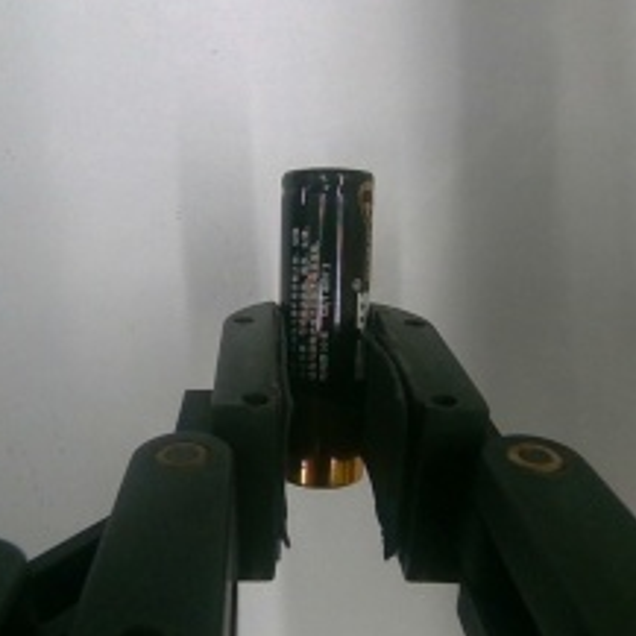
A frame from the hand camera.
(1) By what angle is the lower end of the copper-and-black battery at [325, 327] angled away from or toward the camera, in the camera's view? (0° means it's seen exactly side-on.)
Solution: away from the camera by 9 degrees
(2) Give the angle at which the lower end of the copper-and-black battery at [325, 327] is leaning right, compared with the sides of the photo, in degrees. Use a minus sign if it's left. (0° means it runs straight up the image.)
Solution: 1
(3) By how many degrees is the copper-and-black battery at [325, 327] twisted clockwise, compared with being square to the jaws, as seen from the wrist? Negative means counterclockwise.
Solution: -2
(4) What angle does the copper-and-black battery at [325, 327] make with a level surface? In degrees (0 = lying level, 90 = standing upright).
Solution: 1 degree
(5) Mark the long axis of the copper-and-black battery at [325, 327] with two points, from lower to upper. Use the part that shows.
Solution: [328, 485] and [322, 169]
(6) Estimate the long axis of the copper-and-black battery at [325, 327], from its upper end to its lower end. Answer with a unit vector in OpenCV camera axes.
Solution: [0.02, 0.99, 0.13]
